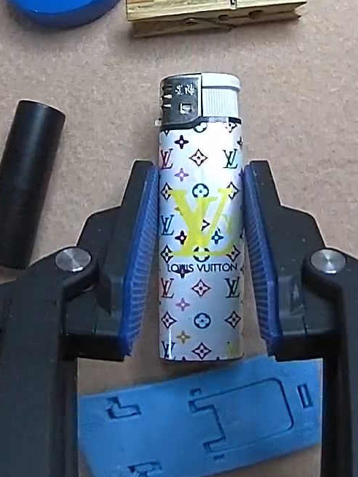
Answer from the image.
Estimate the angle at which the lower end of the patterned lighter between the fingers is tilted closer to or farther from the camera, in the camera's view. 2 deg farther from the camera.
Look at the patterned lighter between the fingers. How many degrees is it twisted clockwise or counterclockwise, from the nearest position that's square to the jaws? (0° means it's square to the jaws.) 4 deg counterclockwise.
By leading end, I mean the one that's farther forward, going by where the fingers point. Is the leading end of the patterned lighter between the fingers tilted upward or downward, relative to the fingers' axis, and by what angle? 57 deg upward.
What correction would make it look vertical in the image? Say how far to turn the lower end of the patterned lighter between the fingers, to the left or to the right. Turn it 3 deg to the left.
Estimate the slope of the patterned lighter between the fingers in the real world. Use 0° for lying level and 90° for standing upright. 5 deg.
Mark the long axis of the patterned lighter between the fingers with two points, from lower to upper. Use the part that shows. (x=207, y=360) and (x=192, y=73)
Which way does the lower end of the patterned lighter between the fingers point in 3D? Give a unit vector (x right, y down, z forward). x=0.04, y=1.00, z=0.07
